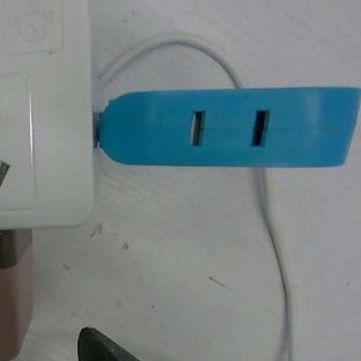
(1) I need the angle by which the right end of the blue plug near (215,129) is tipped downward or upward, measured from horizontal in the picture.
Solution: Upward by 2 degrees
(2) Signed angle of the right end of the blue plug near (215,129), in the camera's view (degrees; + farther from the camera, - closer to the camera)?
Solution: 11
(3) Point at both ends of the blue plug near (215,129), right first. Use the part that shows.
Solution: (355,124) and (100,132)
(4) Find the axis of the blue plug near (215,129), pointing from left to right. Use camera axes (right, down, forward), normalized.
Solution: [0.99, 0.03, 0.12]
